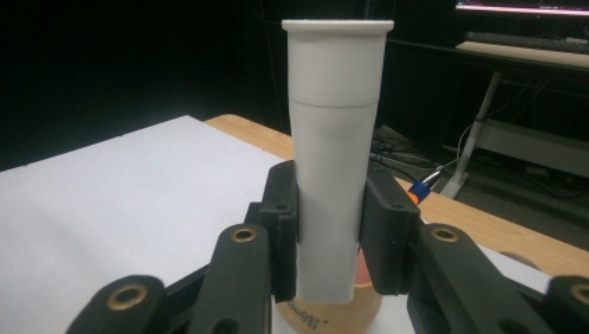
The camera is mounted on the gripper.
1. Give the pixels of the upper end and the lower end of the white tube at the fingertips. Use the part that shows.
column 341, row 19 and column 323, row 303
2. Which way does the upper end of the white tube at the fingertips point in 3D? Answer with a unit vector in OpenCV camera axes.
[0.00, -0.88, -0.47]
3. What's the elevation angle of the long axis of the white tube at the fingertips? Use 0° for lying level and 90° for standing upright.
84 degrees
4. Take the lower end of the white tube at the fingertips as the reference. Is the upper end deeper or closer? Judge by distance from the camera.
closer
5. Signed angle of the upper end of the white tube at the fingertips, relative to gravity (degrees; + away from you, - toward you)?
1
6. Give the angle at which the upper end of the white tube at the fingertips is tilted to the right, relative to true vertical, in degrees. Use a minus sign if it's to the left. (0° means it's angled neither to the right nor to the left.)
-6
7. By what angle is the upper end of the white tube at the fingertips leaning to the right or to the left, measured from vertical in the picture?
4 degrees right
